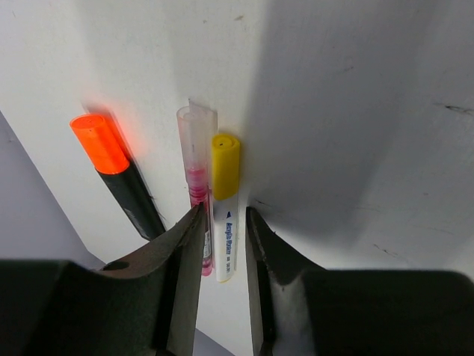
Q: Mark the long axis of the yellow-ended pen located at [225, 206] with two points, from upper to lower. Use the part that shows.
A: [225, 134] and [225, 281]
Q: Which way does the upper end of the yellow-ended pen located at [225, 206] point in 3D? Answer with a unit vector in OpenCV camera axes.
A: [0.03, -0.71, -0.70]
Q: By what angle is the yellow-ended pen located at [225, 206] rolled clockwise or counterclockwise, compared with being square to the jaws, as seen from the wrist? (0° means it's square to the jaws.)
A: Clockwise by 2°.
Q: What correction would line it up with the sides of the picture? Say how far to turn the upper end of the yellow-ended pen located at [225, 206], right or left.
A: 0°.
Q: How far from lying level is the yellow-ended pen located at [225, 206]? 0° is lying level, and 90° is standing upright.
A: 1°.
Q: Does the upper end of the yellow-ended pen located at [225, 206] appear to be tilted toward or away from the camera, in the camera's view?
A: Toward the camera.
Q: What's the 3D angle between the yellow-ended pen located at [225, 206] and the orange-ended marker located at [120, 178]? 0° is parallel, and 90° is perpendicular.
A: 13°.
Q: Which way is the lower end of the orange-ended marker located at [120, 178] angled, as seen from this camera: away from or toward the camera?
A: Away from the camera.
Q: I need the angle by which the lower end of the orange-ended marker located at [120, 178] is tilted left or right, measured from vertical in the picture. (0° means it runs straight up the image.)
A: Right by 31°.
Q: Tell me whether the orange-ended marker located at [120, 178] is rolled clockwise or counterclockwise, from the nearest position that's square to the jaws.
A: Counterclockwise.
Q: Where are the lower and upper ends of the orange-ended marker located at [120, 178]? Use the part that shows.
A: [155, 237] and [83, 114]
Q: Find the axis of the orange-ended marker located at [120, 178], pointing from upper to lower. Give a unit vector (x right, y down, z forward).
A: [0.19, 0.74, 0.64]
